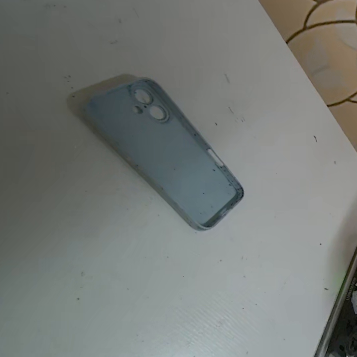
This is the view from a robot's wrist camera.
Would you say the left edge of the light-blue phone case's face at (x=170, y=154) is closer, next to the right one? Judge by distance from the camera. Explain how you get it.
Normal (right, down, forward): [0.53, -0.30, -0.79]
Result: Yes

